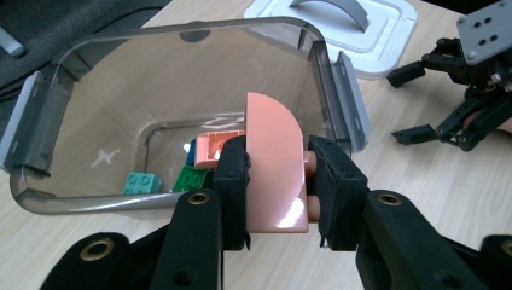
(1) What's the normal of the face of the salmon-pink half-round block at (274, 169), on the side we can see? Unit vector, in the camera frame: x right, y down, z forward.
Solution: [0.01, -0.40, -0.92]
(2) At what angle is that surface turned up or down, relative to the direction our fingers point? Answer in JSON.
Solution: {"direction": "up", "degrees": 41}
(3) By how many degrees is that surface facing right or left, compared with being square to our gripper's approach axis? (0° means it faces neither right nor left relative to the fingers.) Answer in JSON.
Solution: {"direction": "right", "degrees": 1}
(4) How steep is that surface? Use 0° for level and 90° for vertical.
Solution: 3°
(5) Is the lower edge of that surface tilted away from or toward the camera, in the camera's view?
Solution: toward
